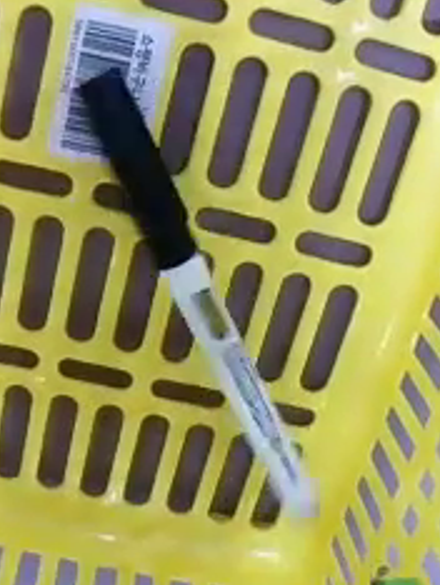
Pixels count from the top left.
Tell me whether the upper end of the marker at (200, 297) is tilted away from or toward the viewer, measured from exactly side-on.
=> Toward
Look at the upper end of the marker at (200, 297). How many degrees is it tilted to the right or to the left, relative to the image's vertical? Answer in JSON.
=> {"direction": "left", "degrees": 26}
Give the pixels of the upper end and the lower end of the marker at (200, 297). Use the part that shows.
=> (93, 77) and (307, 518)
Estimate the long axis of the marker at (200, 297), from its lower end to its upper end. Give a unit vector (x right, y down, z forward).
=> [-0.38, -0.81, -0.45]
